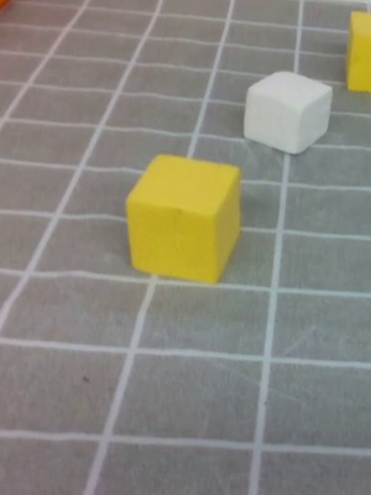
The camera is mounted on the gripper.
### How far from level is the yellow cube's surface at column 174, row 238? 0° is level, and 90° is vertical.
89°

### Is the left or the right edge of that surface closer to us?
right

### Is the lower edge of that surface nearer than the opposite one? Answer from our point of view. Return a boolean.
false

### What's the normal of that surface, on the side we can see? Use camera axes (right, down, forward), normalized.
x=-0.31, y=0.60, z=-0.73

